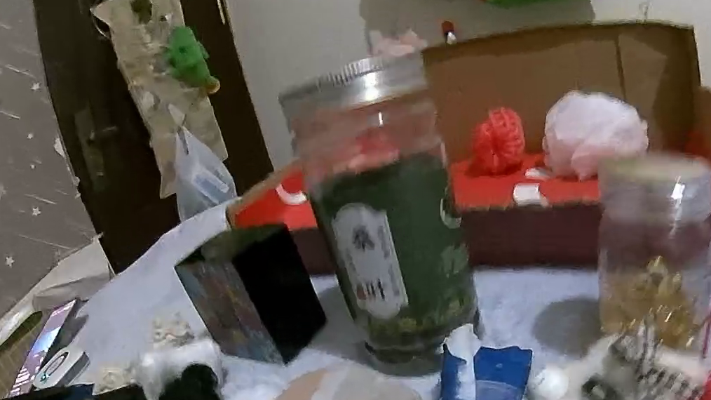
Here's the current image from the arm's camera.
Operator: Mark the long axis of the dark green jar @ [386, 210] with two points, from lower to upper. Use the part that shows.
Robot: [427, 358] and [348, 64]
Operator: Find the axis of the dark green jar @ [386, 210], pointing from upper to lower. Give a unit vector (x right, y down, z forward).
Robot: (0.28, 0.94, 0.19)
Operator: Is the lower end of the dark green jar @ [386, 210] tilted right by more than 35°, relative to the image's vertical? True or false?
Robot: false
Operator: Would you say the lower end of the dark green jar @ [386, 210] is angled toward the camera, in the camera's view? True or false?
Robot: false
